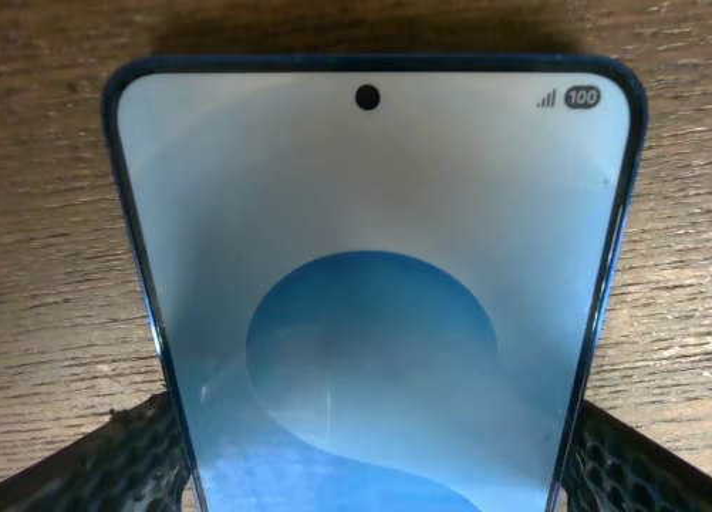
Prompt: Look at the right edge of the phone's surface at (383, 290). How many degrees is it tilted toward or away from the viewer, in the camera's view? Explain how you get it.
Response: Normal (right, down, forward): x=-0.07, y=0.40, z=-0.91
Result: Toward by 1°

